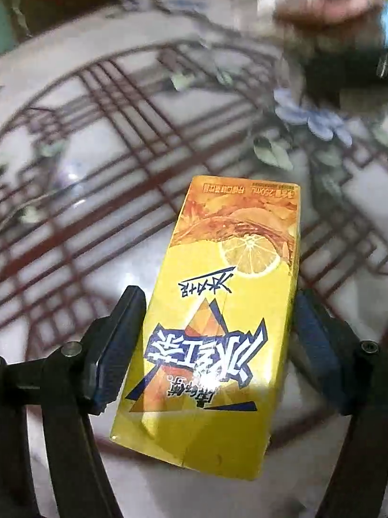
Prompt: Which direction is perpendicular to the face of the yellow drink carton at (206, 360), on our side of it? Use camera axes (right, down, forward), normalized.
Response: (-0.15, -0.55, -0.82)

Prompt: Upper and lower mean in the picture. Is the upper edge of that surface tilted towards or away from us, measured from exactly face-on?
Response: away from us

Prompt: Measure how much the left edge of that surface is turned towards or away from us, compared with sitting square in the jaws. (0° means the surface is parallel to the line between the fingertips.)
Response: away from us by 6 deg

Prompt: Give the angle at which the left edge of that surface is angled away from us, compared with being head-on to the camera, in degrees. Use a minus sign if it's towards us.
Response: 7

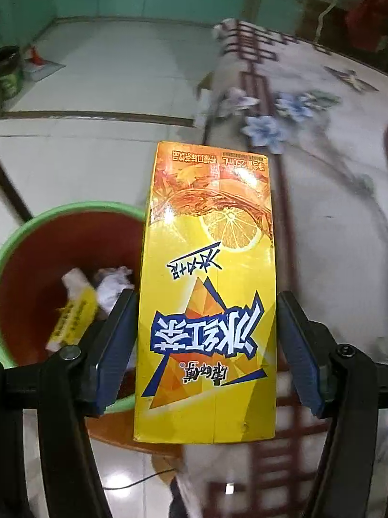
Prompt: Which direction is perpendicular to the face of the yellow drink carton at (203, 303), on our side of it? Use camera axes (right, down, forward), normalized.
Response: (0.13, -0.27, -0.95)

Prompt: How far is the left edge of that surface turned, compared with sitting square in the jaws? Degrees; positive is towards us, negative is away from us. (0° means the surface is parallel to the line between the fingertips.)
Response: 9

